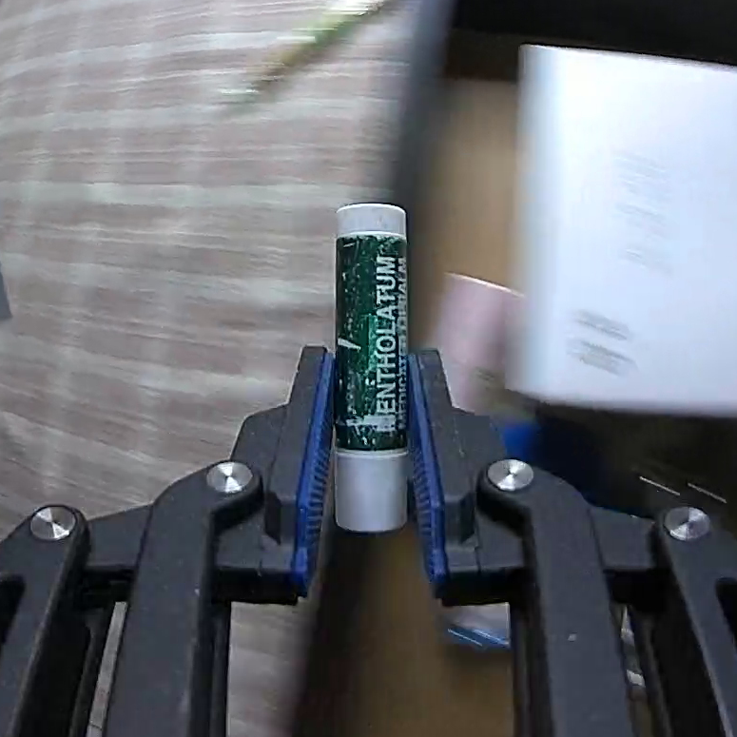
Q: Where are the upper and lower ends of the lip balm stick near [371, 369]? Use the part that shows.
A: [373, 203] and [370, 535]
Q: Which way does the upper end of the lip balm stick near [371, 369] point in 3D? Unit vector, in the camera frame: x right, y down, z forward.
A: x=0.01, y=-0.99, z=-0.10
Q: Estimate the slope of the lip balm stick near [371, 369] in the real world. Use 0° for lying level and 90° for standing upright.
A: 9°
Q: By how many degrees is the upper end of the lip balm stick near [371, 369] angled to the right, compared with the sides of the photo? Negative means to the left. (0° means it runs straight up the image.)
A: 1
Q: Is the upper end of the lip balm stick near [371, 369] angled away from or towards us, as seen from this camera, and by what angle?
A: towards by 7°
